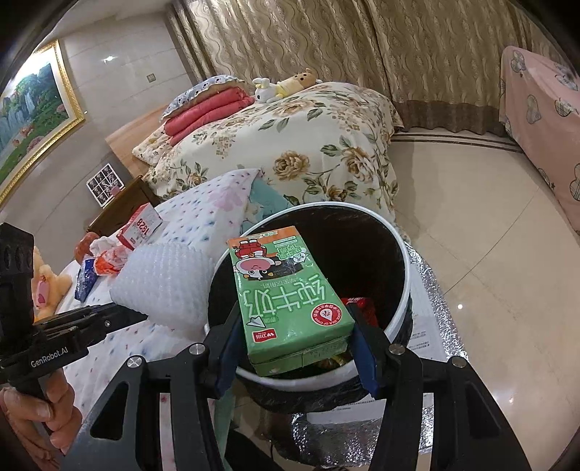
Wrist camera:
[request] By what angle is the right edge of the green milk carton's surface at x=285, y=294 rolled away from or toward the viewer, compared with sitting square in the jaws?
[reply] 3 degrees toward the viewer
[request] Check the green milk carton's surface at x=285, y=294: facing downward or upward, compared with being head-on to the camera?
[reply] Upward
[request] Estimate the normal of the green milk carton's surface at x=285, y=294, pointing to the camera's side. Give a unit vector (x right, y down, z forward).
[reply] [-0.06, -0.81, -0.58]
